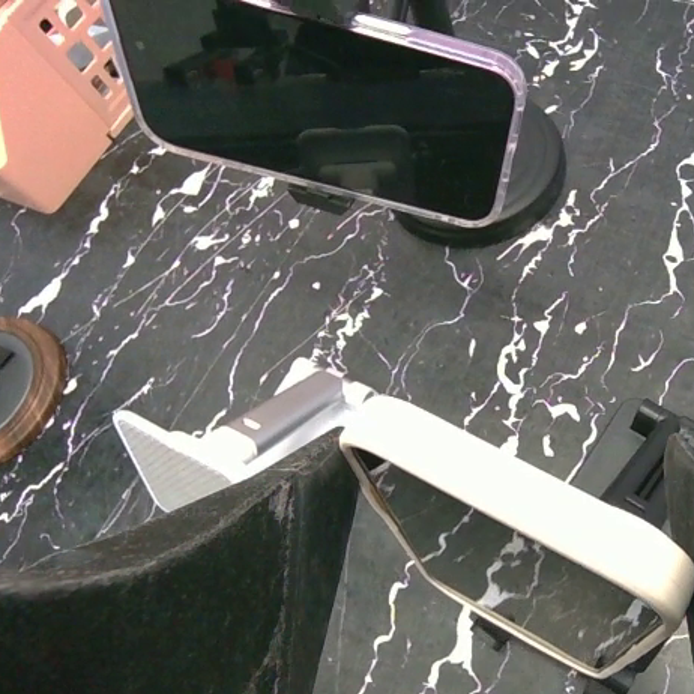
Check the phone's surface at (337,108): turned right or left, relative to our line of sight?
left

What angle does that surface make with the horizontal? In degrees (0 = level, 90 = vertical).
73 degrees

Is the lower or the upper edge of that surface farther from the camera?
the lower edge

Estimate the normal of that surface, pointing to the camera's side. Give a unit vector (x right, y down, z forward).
(-0.30, 0.74, -0.60)

